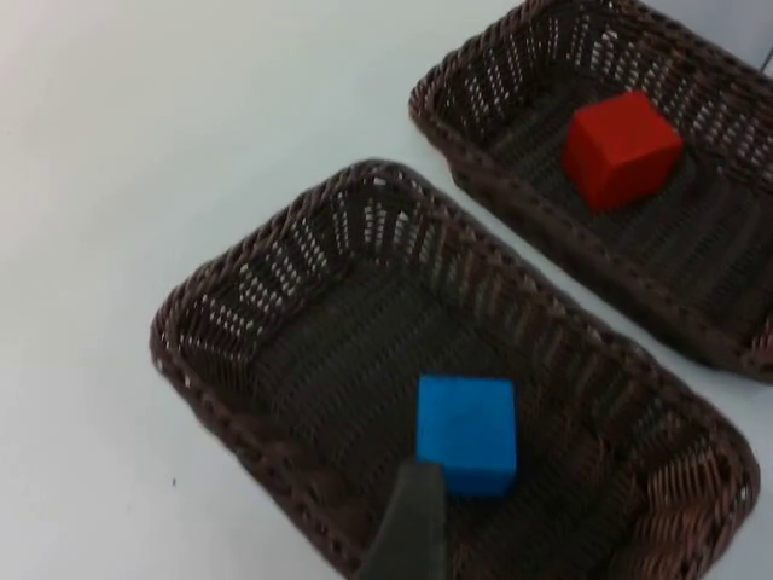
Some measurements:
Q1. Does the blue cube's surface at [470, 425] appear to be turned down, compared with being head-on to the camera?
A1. no

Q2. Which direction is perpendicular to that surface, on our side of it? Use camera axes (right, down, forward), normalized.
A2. (0.00, -0.51, -0.86)

